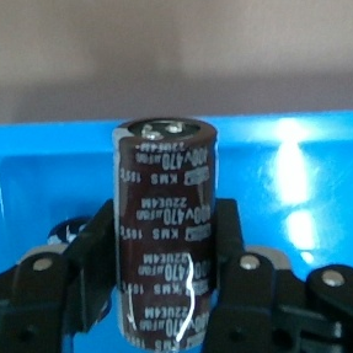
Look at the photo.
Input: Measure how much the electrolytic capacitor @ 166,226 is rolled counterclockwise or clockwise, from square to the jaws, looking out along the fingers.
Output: 2 deg CW
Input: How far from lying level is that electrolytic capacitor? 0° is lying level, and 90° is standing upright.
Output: 9 deg
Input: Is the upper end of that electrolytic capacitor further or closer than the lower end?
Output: closer
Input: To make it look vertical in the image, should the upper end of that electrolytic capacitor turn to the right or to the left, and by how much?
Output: 0 deg
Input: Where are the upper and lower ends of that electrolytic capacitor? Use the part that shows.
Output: 166,117 and 165,352
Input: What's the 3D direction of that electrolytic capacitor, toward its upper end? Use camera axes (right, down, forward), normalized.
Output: x=0.00, y=-0.96, z=-0.28
